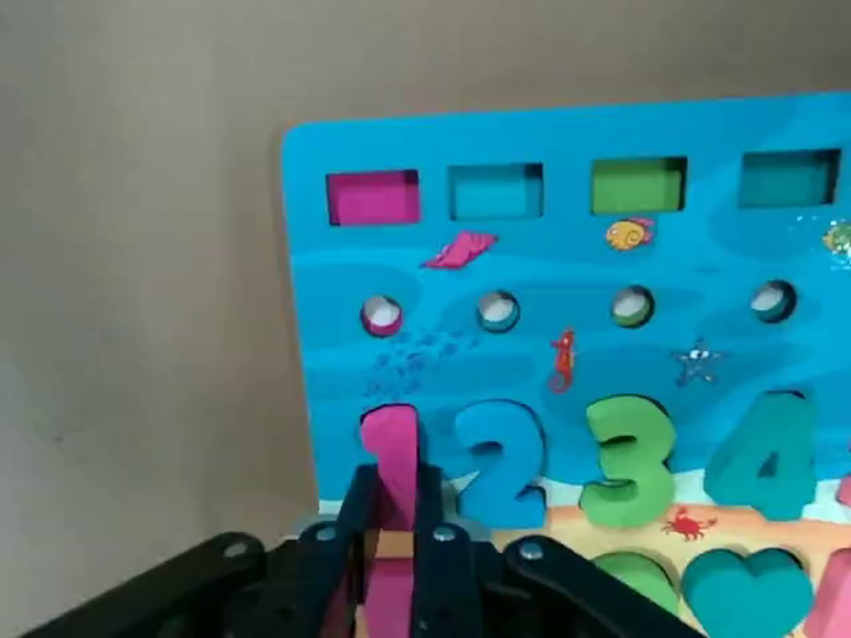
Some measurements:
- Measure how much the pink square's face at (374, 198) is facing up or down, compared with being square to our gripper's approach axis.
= 6° down
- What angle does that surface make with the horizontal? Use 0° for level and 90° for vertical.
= 3°
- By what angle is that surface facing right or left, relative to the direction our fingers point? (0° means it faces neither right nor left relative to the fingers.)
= 0°
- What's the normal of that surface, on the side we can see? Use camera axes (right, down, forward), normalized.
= [-0.02, 0.22, -0.97]
